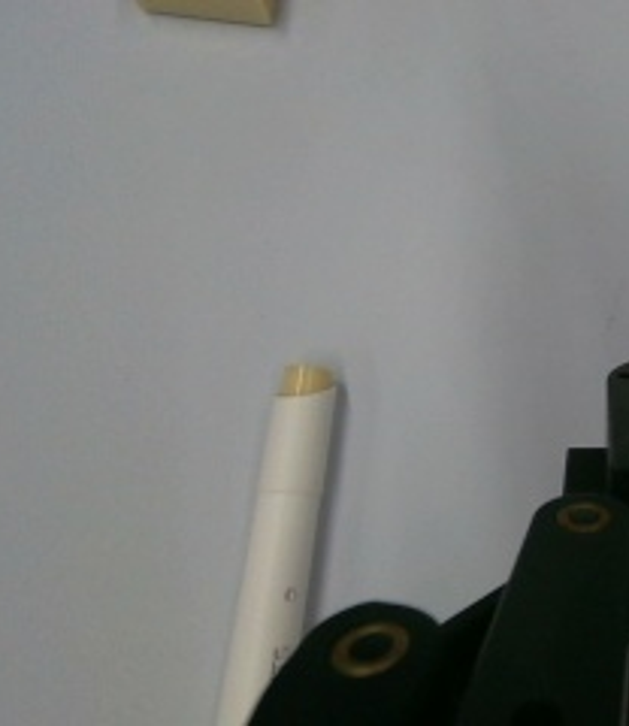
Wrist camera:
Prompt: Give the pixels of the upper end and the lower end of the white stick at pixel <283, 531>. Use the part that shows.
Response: <315, 363> and <245, 724>

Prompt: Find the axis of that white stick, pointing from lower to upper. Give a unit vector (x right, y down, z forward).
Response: (0.17, -0.95, 0.26)

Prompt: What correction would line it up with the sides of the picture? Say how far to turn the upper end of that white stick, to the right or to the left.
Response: turn it 11 degrees to the left

